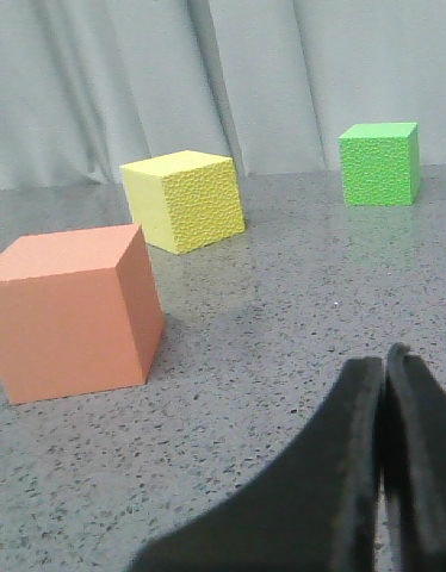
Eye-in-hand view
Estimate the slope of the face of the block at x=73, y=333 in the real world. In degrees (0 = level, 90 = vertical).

90 deg

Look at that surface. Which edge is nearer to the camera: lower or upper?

upper

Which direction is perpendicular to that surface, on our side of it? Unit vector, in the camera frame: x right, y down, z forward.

x=-0.04, y=0.42, z=-0.91

